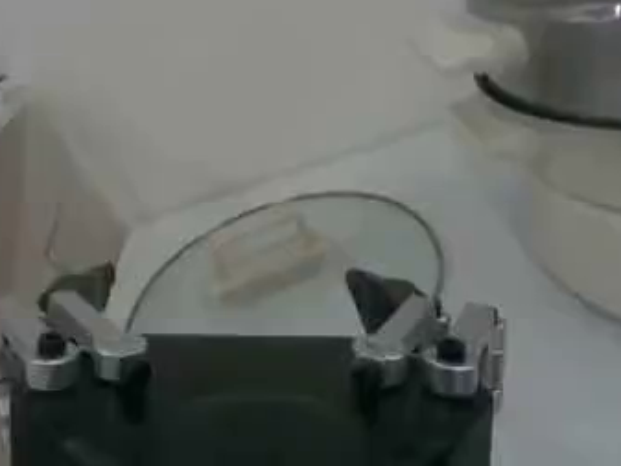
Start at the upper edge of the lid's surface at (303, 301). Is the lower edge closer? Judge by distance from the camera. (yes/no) Yes.
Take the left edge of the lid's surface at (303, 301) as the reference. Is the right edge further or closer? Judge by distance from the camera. Closer.
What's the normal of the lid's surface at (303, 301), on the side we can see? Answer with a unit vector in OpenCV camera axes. x=-0.31, y=-0.79, z=-0.54
